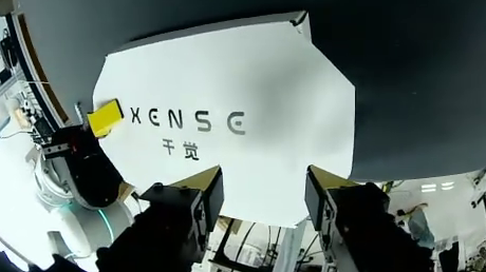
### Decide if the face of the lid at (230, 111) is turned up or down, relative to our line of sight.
down

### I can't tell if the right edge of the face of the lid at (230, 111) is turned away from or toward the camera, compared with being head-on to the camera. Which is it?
toward the camera

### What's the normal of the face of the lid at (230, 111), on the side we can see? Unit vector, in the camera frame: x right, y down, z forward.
(-0.37, 0.42, -0.83)

